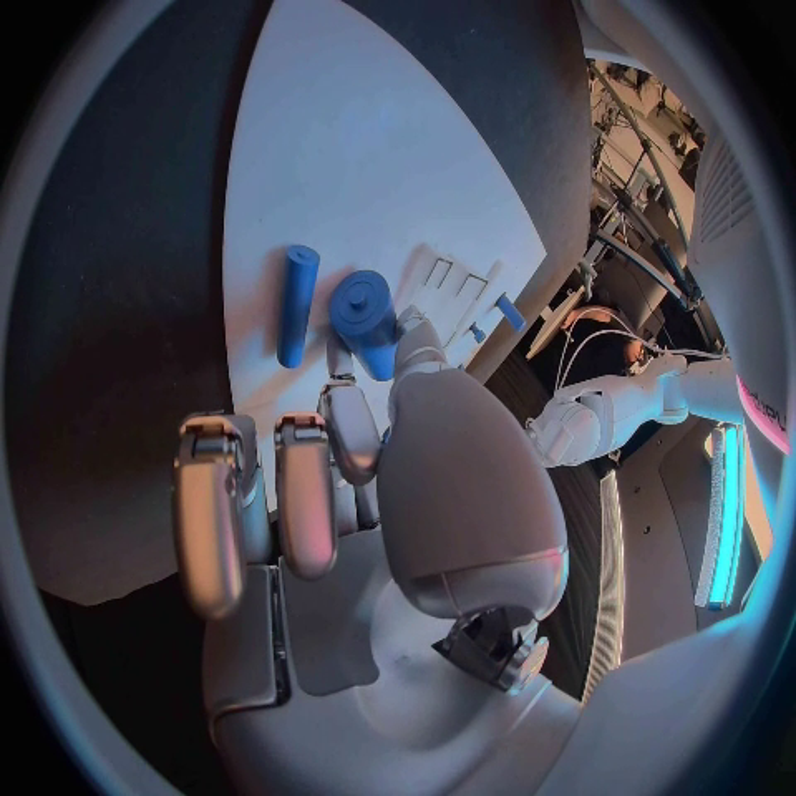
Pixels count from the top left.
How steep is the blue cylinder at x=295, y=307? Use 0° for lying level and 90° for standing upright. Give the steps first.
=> Ends: lower x=288, y=367; upper x=305, y=246
Axis, upper to lower (right, down, forward): [-0.43, 0.60, 0.67]
Up: [0.58, 0.74, -0.33]
Result: 2 degrees
